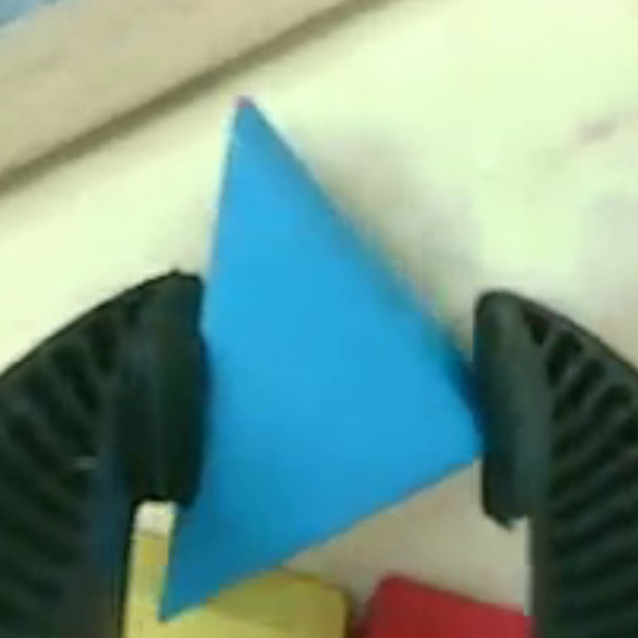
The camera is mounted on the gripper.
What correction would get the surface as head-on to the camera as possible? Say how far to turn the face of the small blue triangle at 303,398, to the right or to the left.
Turn it to the right by 9°
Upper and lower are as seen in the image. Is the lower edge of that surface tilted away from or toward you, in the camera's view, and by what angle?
Away from me by 19°
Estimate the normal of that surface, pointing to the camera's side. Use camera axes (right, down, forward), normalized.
[-0.13, 0.28, -0.95]
